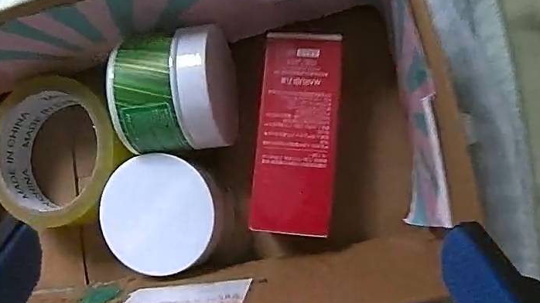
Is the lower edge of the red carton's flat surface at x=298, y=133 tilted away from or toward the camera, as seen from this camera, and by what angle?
toward the camera by 6 deg

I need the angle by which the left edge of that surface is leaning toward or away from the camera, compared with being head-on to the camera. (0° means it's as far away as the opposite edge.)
away from the camera by 4 deg

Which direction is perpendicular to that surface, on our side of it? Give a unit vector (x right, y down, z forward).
x=-0.12, y=-0.07, z=-0.99

